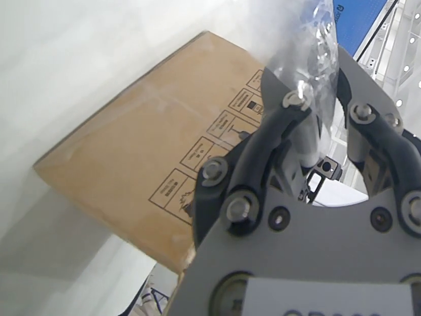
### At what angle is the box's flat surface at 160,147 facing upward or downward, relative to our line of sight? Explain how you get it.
Normal (right, down, forward): x=-0.07, y=-0.32, z=-0.95
Result: 22° up

